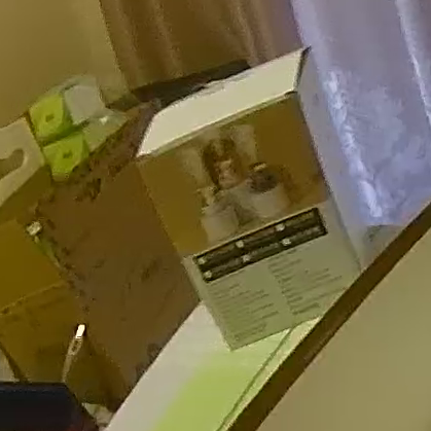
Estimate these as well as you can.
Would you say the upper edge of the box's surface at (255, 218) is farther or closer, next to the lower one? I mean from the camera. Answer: Closer.
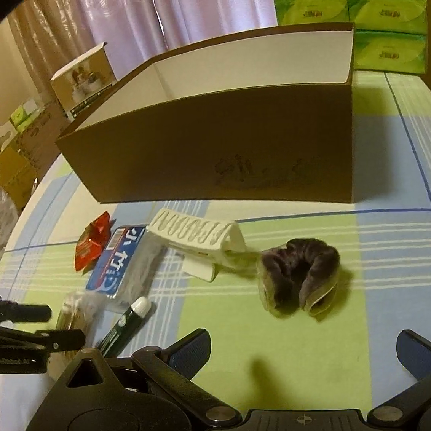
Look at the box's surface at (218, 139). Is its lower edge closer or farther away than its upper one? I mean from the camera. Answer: Farther away.
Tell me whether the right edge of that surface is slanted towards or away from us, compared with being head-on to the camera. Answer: Towards.
